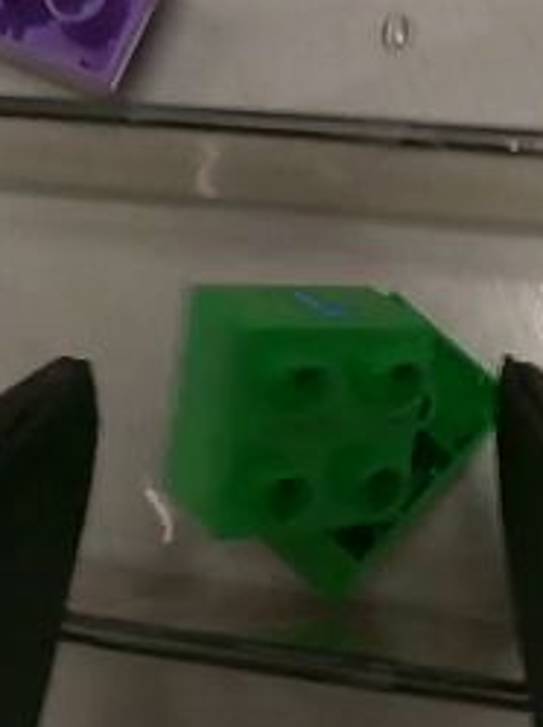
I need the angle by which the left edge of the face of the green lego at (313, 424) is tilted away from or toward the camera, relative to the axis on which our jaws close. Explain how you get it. Normal (right, down, forward): (0.28, 0.24, -0.93)
Line between the fingertips: (1.00, 0.01, -0.06)
Result: toward the camera by 20 degrees
